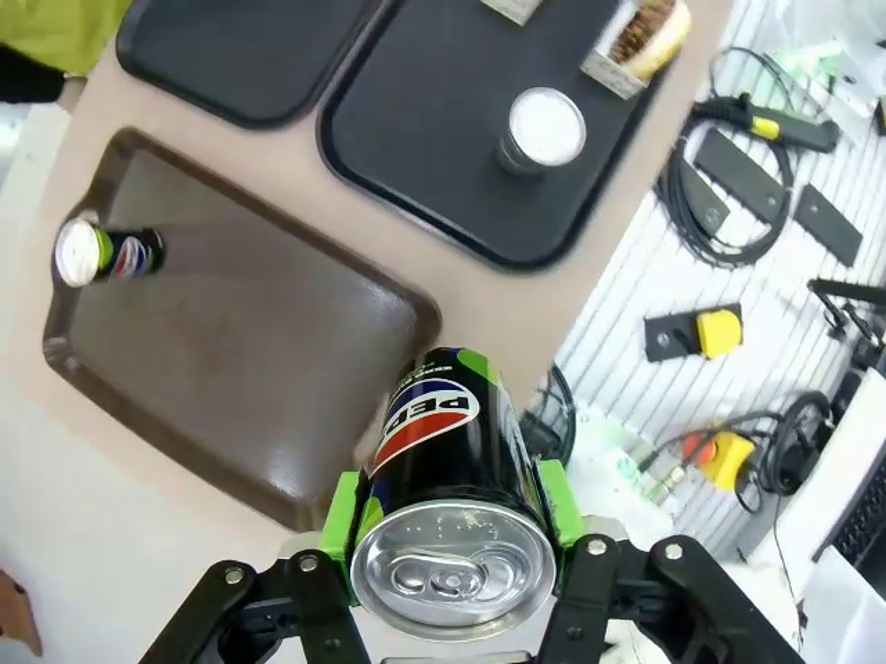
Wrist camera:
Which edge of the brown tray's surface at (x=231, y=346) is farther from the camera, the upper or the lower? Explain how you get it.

Normal (right, down, forward): x=0.02, y=0.20, z=-0.98
Result: Lower.

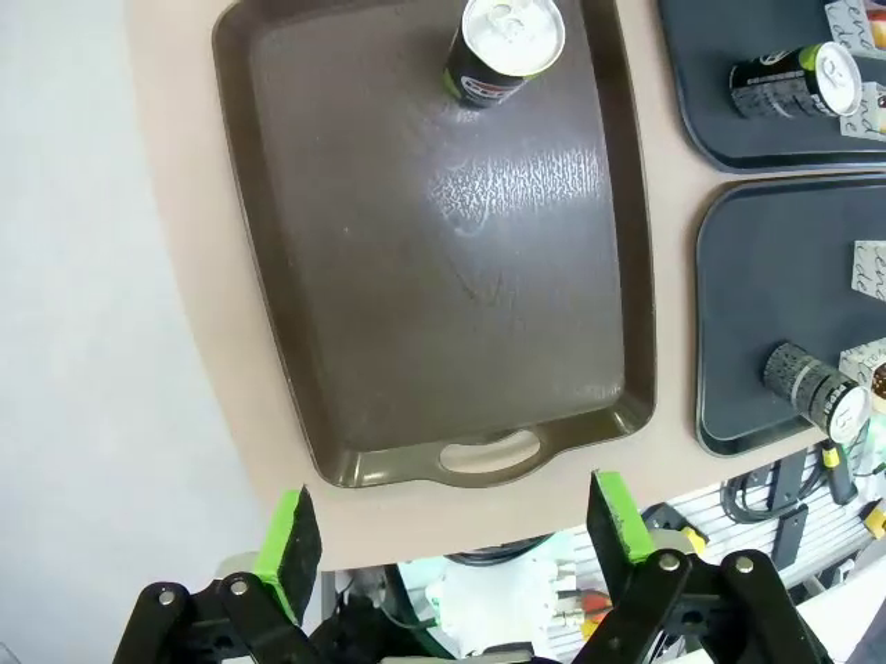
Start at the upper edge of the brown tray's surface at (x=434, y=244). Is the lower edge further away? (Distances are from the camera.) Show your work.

Normal (right, down, forward): x=0.06, y=0.32, z=-0.95
Result: Yes.

